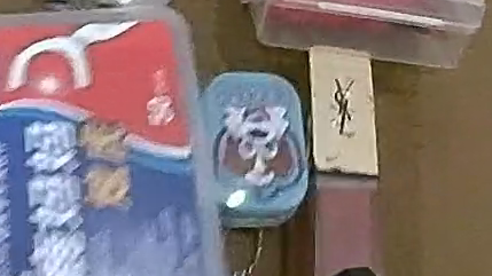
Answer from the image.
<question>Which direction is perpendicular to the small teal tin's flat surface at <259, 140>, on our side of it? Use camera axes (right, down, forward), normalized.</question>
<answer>x=0.34, y=-0.32, z=-0.89</answer>
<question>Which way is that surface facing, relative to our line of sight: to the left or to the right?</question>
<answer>Right</answer>
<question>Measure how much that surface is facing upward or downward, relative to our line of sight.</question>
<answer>20 deg up</answer>
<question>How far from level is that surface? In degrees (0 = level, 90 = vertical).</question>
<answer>2 deg</answer>
